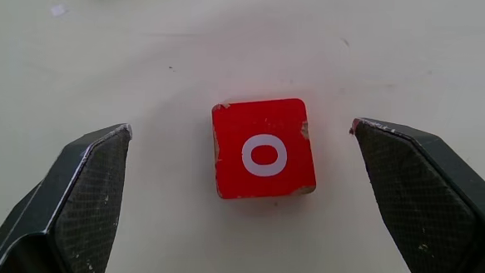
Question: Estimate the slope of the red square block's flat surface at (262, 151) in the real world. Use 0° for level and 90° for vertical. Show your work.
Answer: Normal (right, down, forward): x=0.00, y=-0.24, z=-0.97
Up: x=0.00, y=-0.24, z=-0.97
Result: 1 degree

